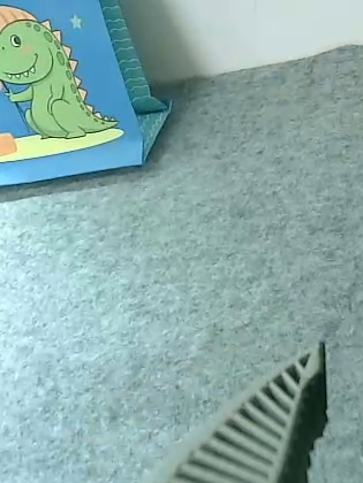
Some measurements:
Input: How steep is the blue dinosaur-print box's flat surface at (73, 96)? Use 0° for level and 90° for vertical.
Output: 60°
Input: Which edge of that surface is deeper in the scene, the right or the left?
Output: left
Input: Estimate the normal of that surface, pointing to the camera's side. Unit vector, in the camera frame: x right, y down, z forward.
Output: (-0.40, 0.33, -0.85)
